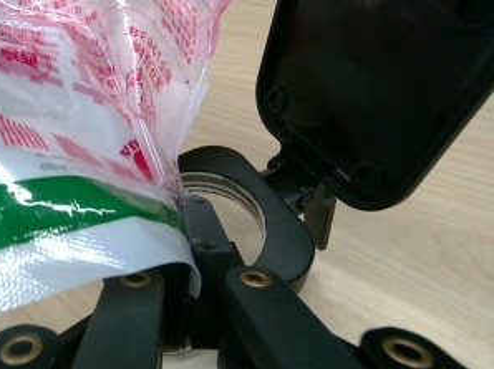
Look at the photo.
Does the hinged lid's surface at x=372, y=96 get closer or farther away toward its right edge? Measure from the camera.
Closer

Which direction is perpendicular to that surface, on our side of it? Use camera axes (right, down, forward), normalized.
[-0.85, 0.20, -0.49]

